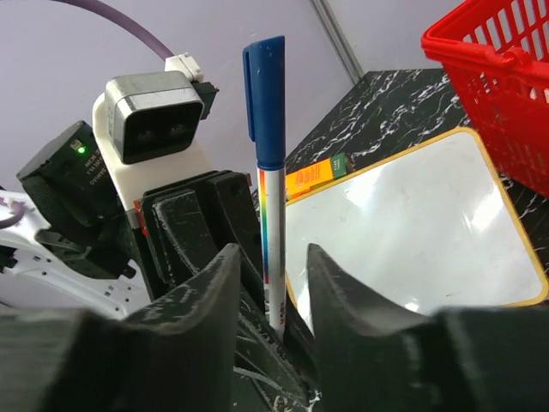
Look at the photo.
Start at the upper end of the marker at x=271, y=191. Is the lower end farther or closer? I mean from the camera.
Farther

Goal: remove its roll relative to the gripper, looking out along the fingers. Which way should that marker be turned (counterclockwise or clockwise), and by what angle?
Turn it clockwise by 1 degree

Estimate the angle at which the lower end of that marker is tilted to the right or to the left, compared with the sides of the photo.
To the right by 3 degrees

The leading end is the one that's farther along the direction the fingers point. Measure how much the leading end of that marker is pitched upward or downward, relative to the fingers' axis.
Upward by 72 degrees

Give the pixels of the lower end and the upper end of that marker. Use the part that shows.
x=278, y=338 and x=264, y=37

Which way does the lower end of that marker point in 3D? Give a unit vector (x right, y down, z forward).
x=0.04, y=0.86, z=0.52

